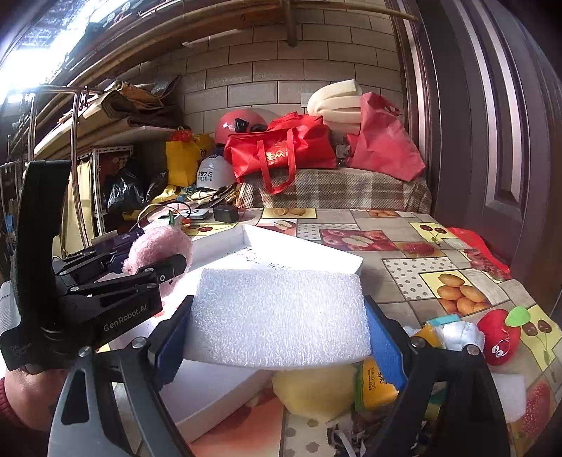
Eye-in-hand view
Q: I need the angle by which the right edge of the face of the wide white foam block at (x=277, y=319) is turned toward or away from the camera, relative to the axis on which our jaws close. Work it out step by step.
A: Normal (right, down, forward): (0.05, -0.70, -0.71)
Line between the fingertips: (1.00, 0.00, 0.02)
Result: 2° away from the camera
